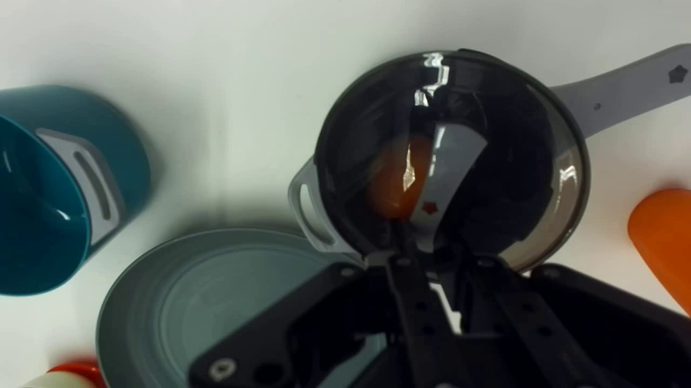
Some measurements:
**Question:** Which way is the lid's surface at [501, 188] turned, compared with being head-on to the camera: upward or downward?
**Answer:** Down

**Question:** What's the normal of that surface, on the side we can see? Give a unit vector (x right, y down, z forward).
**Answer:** [-0.13, 0.30, -0.95]

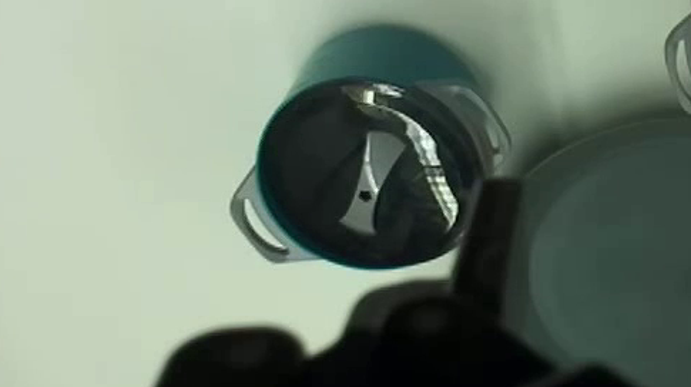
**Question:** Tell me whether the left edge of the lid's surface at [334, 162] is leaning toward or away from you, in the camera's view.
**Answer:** Away

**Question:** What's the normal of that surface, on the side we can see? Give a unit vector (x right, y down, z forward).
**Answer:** [-0.43, 0.43, -0.80]

